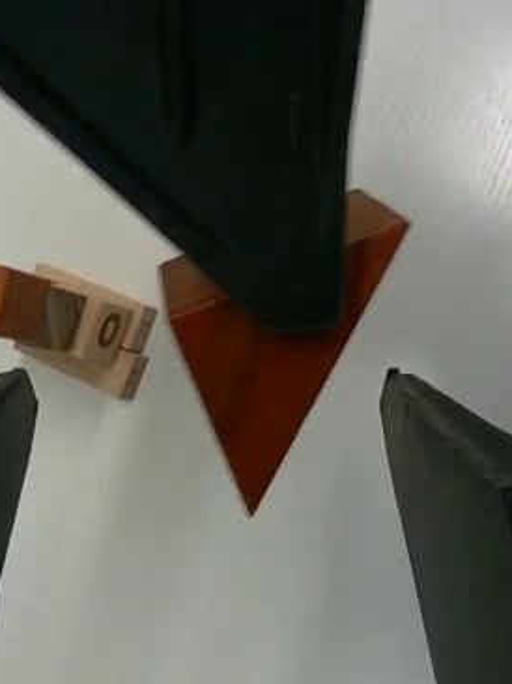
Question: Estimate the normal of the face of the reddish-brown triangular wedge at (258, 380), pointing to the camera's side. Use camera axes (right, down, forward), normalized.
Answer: x=0.16, y=0.41, z=-0.90

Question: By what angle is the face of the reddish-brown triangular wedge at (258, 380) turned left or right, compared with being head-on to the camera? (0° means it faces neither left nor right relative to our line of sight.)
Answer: Right by 10 degrees

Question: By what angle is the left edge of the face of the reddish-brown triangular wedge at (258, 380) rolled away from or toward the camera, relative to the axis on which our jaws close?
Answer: Toward by 7 degrees

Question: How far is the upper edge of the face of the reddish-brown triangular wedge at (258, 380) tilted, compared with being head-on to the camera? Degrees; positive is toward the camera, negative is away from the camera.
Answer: 27

